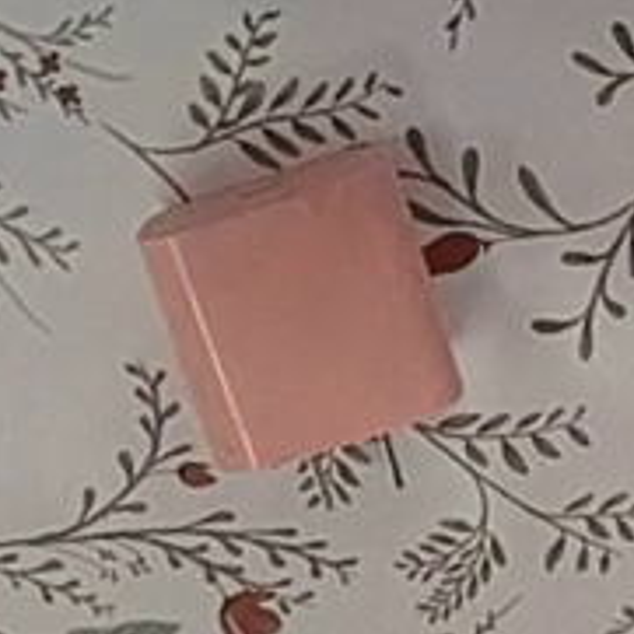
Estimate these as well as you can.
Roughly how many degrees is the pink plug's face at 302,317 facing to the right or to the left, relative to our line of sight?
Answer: to the right by 2 deg
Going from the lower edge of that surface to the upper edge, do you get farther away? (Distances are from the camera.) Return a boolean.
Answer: false
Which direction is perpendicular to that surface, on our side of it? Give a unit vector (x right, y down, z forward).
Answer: x=0.04, y=0.28, z=-0.96
